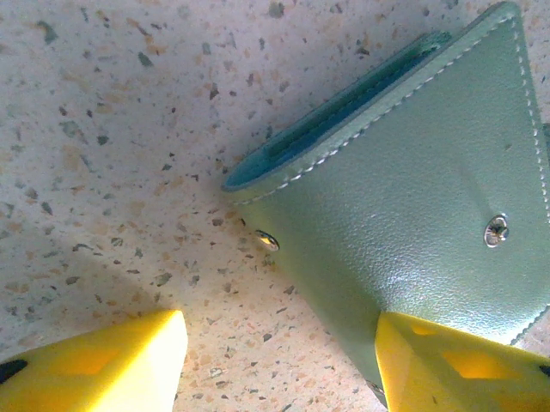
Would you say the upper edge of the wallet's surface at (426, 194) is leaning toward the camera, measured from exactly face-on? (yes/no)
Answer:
Yes.
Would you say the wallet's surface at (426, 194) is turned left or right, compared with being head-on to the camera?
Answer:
Right.
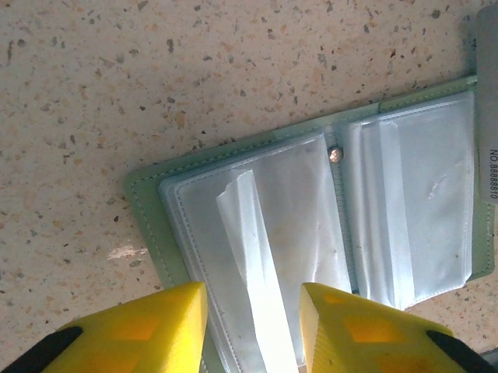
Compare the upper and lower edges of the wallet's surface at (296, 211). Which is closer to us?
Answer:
Upper.
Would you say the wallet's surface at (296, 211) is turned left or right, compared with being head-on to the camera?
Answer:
Right.
